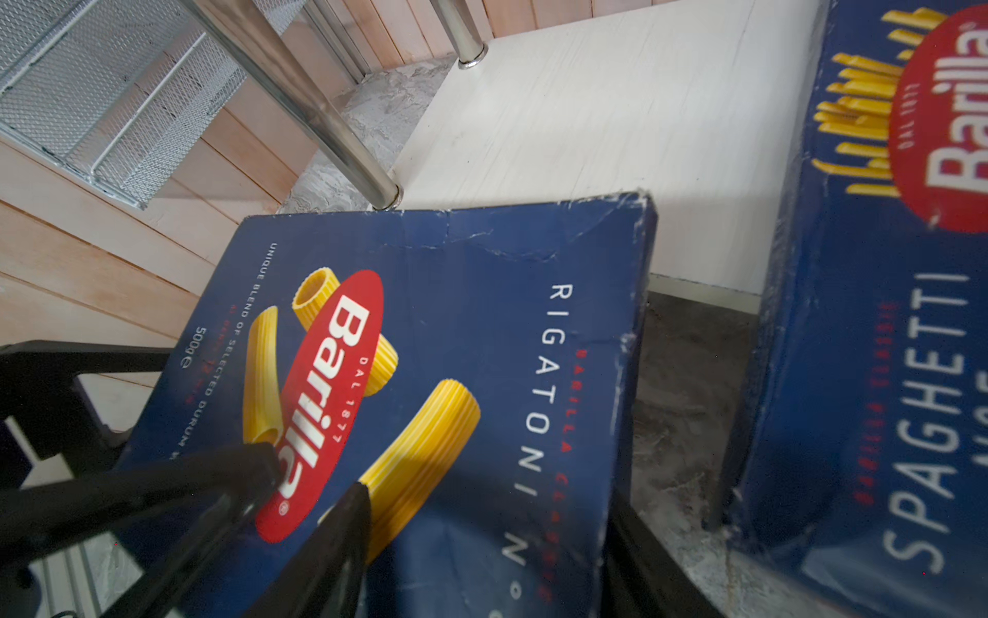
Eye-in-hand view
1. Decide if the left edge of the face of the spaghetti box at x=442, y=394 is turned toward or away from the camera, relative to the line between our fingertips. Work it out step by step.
Normal (right, down, forward): x=-0.36, y=-0.40, z=-0.85
Line between the fingertips: x=1.00, y=0.00, z=0.08
Result: away
